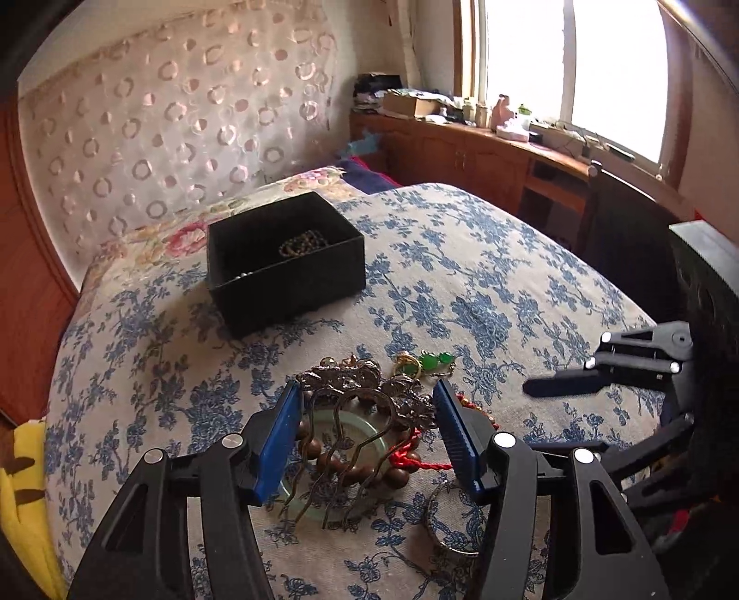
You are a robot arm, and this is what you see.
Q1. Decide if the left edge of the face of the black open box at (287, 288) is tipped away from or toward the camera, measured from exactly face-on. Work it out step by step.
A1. Normal (right, down, forward): [0.47, 0.60, -0.65]
Result: Toward the camera

